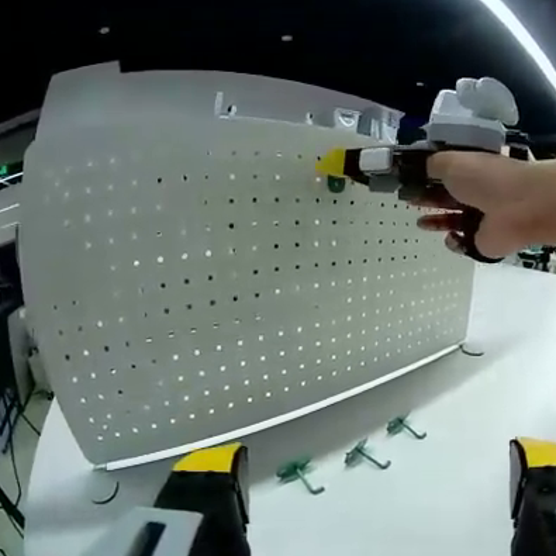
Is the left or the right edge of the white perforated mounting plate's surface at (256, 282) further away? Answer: right
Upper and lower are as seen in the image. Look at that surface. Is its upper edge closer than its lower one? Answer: yep
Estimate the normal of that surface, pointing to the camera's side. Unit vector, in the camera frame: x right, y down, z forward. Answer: x=0.39, y=0.17, z=-0.91
